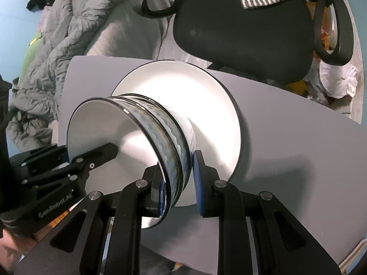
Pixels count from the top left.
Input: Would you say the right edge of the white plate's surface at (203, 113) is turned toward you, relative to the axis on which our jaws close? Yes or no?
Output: Yes
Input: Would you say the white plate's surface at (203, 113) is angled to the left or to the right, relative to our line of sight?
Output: Left
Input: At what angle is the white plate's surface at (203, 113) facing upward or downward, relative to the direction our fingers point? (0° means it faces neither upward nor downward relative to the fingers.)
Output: Up by 15°
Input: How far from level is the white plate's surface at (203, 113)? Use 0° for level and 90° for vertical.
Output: 1°
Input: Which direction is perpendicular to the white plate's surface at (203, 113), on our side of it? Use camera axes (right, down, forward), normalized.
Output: x=-0.34, y=0.13, z=-0.93
